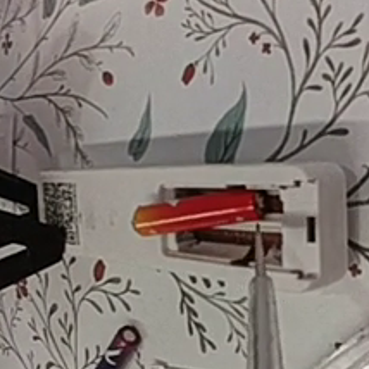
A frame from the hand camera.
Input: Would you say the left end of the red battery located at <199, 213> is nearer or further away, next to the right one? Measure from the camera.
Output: Further away.
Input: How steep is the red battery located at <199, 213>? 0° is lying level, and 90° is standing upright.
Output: 18 degrees.
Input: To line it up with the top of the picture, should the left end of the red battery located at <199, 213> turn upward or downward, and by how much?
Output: Turn it 11 degrees up.
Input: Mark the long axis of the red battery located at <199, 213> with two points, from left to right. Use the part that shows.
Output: <133, 226> and <264, 200>
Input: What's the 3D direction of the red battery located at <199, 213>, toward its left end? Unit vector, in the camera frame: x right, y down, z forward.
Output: [-0.86, 0.19, 0.47]
